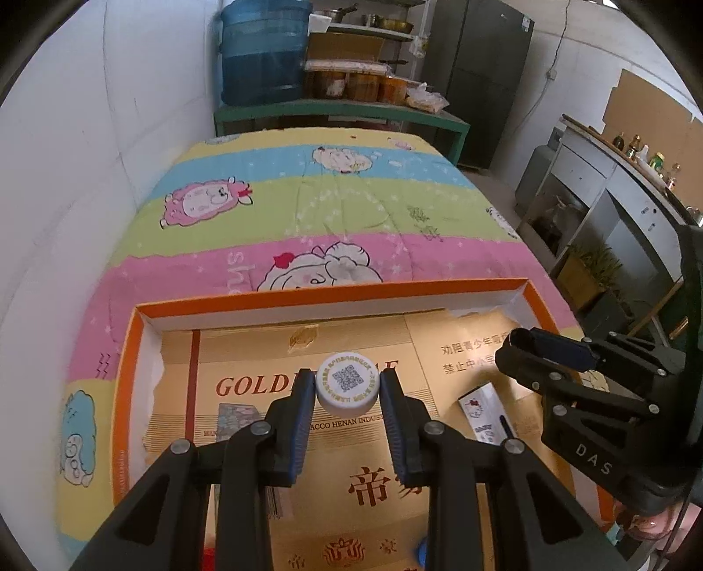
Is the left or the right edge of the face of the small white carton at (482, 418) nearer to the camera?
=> The right edge.
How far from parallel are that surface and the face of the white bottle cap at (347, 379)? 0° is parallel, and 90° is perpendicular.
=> 84 degrees.
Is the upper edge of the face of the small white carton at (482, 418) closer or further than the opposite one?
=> Closer.
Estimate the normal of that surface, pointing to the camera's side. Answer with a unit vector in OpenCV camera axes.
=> [-0.92, 0.16, -0.36]
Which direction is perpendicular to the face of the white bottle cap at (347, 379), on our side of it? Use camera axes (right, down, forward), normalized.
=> [0.04, -0.70, -0.71]
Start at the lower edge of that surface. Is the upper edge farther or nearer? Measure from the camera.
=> Farther.
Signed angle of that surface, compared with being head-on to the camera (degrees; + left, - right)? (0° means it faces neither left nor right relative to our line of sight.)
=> -2
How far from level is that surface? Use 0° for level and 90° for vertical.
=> 5 degrees.
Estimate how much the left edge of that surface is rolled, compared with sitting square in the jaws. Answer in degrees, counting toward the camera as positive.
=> 1
